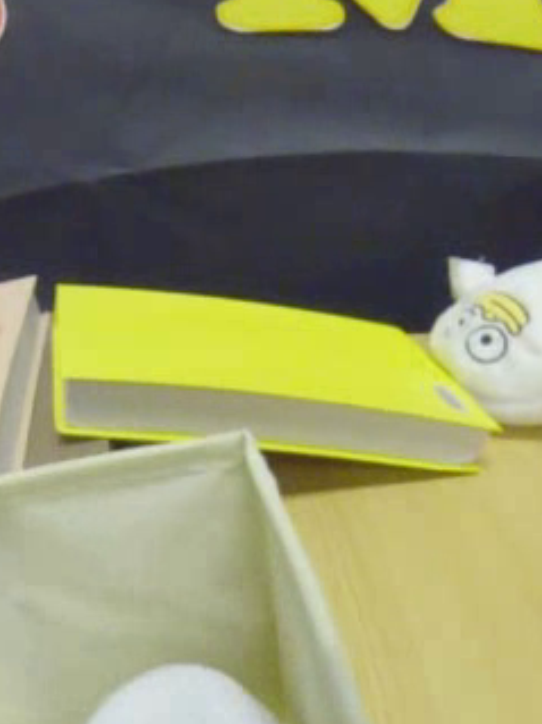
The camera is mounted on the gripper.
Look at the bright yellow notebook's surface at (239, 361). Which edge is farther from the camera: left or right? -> right
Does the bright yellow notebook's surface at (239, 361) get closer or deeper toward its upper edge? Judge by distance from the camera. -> deeper
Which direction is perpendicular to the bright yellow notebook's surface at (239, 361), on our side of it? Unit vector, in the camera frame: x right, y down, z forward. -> (0.25, -0.88, -0.40)
